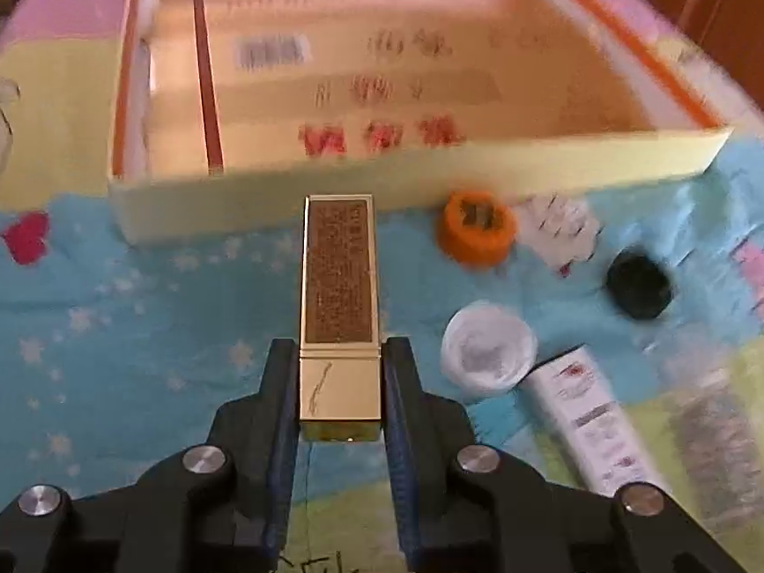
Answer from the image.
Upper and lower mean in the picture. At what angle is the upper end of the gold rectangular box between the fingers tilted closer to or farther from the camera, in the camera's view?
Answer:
25° farther
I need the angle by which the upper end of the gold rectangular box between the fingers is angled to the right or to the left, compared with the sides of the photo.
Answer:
1° left
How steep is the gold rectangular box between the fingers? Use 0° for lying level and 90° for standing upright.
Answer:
7°
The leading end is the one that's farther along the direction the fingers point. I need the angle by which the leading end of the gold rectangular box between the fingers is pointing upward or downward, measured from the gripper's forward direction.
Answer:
40° up
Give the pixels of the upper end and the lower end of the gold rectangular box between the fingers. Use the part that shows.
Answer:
[339, 194] and [341, 441]
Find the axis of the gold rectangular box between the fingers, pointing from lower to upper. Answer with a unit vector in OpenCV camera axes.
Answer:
[-0.05, -0.89, 0.45]
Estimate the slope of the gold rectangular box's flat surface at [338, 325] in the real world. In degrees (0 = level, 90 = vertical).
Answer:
9°
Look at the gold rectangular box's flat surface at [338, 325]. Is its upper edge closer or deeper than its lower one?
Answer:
Deeper
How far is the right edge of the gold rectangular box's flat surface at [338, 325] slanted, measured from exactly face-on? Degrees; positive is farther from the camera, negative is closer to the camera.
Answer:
0
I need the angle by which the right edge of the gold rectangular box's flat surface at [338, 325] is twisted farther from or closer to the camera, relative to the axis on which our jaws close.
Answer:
0°
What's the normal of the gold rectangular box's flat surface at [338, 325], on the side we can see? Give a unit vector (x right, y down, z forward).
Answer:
[0.07, -0.45, -0.89]
